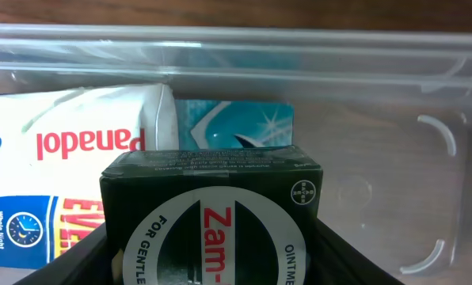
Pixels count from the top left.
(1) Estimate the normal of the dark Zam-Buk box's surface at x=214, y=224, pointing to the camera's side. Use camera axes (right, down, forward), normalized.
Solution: x=0.11, y=0.23, z=-0.97
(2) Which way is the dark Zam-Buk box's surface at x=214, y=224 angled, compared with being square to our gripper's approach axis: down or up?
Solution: up
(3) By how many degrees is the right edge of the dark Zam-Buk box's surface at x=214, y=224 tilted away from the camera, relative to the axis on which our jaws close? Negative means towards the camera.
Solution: 2
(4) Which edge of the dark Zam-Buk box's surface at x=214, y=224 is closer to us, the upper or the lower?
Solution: upper
